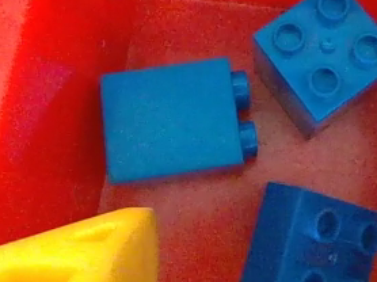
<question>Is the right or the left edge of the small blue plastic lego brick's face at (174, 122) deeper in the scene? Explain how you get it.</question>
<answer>Normal (right, down, forward): [-0.12, -0.10, -0.99]
Result: Left.</answer>
